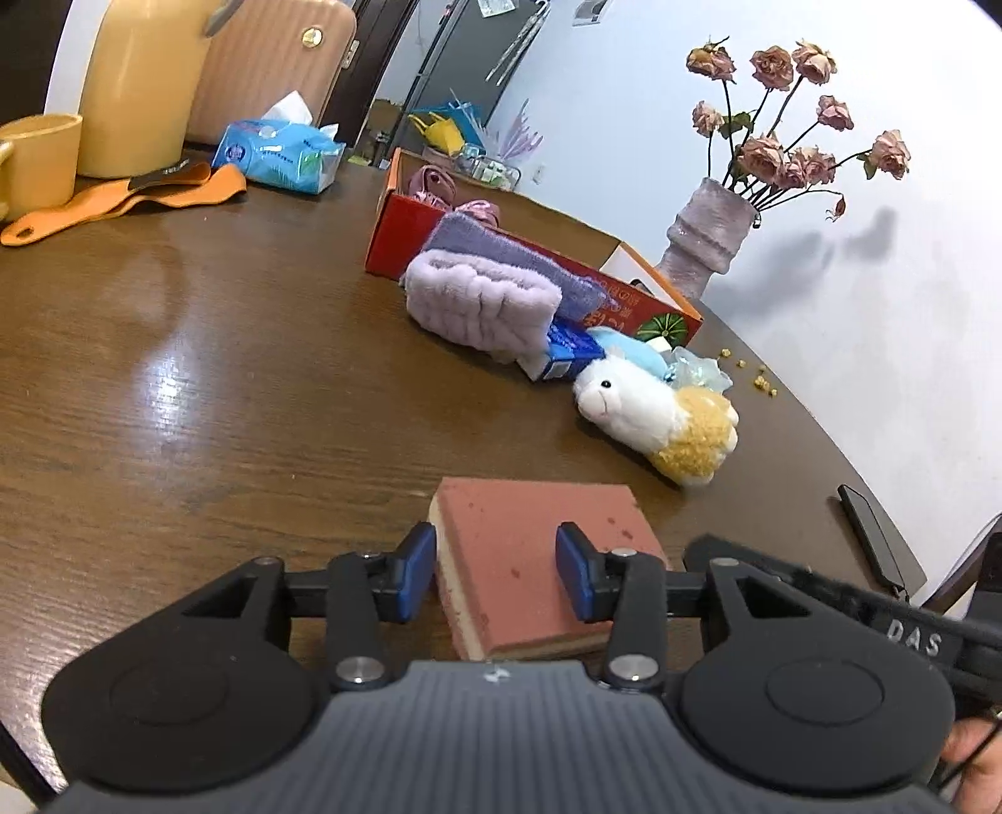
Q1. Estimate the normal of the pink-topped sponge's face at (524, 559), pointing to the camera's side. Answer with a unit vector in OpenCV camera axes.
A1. x=0.34, y=-0.75, z=-0.57

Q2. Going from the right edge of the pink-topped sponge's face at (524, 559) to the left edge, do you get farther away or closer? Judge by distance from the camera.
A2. Closer

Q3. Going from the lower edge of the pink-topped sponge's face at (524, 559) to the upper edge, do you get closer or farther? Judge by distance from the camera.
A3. Farther

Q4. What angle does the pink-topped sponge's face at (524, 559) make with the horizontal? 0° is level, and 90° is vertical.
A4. 5°

